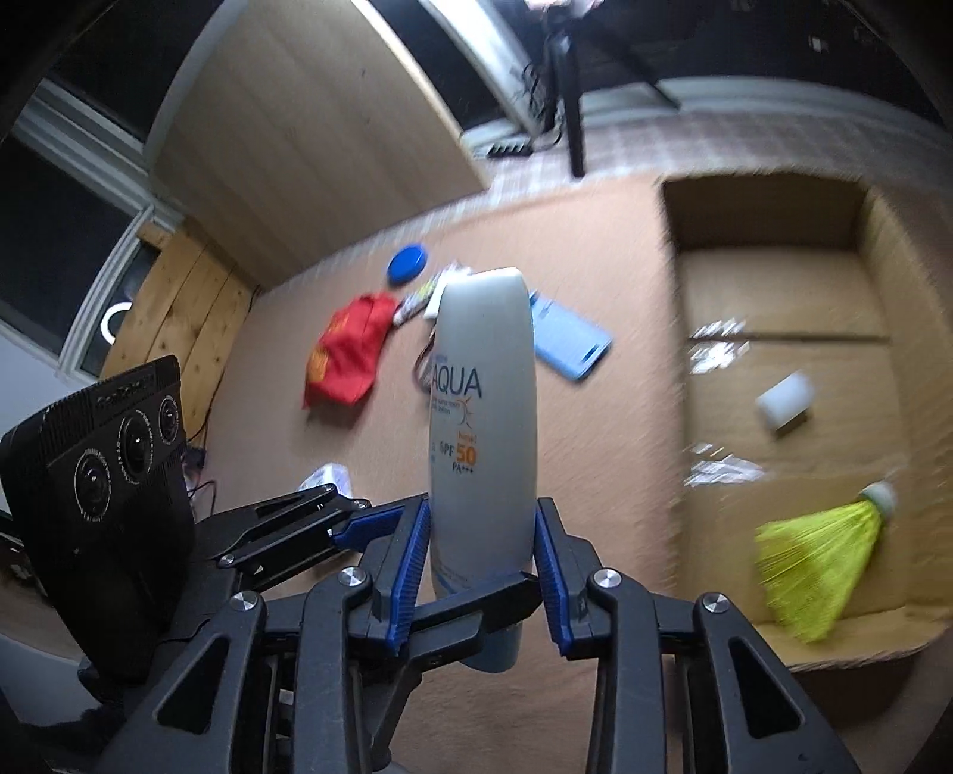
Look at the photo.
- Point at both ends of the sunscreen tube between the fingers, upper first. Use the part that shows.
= [486, 268] and [480, 599]
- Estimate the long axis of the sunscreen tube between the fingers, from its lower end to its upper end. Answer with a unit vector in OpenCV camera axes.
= (0.02, -1.00, 0.01)
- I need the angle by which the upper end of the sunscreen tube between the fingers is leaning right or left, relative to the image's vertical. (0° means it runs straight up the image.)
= Right by 1°
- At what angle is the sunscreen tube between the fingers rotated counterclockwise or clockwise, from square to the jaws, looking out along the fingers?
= Clockwise by 1°
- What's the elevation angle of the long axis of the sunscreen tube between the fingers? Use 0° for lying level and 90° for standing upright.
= 23°
